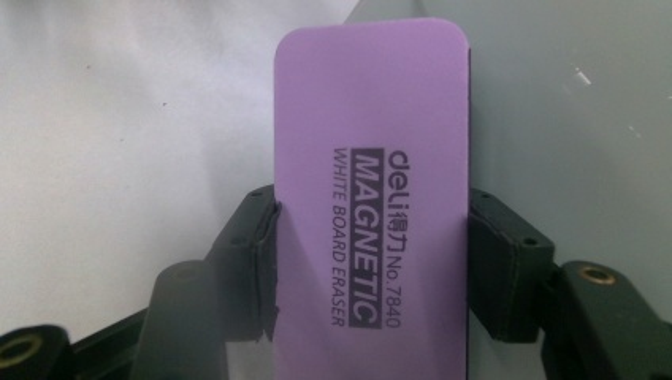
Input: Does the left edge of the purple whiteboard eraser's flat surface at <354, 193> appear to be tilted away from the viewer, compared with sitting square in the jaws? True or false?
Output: true
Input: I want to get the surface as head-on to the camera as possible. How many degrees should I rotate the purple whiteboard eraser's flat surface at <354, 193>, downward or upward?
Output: turn it 8 deg upward
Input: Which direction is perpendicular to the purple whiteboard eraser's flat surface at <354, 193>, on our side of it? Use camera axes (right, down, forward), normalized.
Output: [-0.13, 0.12, -0.98]
